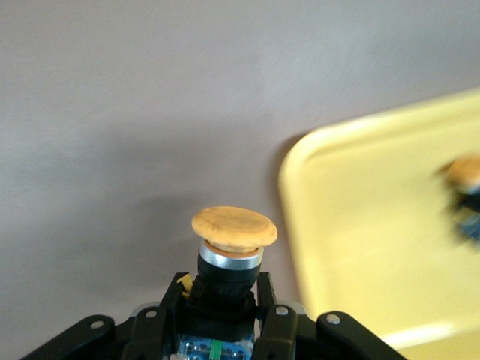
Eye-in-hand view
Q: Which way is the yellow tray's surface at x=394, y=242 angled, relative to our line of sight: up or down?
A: down
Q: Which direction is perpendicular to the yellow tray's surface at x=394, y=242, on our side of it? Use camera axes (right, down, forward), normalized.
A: [0.05, 0.21, -0.98]
